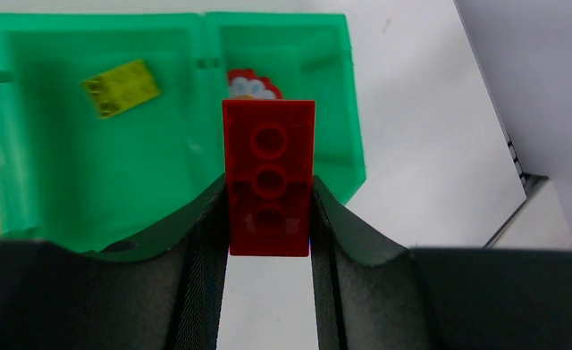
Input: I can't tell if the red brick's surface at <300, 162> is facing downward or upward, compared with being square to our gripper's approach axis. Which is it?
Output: Upward
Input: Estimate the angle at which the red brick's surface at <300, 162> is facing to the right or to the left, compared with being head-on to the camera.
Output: 6° to the right
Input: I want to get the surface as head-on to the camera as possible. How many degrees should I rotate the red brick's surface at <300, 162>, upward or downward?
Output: Turn it 18° upward
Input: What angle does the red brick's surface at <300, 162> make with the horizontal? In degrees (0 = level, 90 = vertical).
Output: 25°
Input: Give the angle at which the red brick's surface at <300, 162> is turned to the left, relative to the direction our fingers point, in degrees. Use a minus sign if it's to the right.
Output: -5
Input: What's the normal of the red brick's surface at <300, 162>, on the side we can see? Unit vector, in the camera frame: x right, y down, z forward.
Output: x=0.06, y=0.34, z=-0.94
